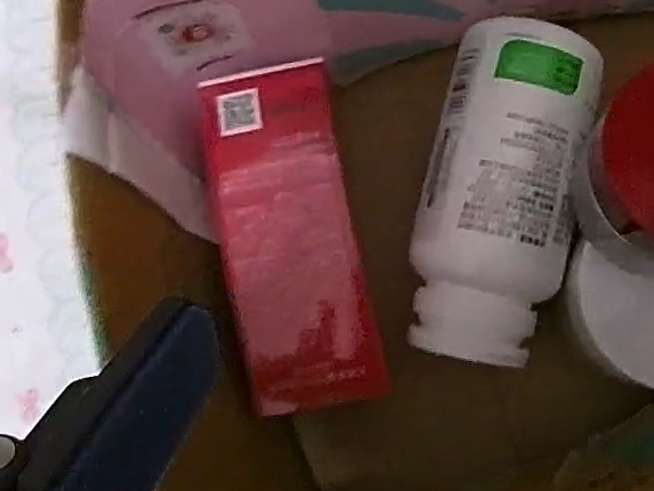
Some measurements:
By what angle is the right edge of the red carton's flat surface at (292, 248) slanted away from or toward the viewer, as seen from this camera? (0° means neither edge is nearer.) toward by 9°
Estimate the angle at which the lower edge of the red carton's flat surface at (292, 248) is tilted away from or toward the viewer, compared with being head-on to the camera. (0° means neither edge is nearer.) toward by 4°
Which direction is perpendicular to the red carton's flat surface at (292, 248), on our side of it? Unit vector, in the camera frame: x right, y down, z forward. (-0.11, -0.07, -0.99)
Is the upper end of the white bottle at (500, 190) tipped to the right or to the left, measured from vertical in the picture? right
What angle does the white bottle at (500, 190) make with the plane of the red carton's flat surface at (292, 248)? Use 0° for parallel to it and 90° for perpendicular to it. 5°
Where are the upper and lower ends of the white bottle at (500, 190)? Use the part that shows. (536, 19) and (464, 361)
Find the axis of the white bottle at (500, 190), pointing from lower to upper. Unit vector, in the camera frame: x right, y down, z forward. (0.22, -0.97, -0.04)
